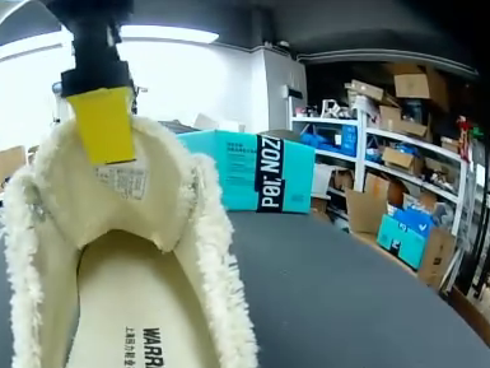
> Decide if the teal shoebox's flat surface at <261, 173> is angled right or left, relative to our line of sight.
right
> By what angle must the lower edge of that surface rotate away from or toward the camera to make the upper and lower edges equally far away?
turn it toward the camera by 8 degrees
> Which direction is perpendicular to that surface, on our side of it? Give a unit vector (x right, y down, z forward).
(0.50, 0.14, -0.86)
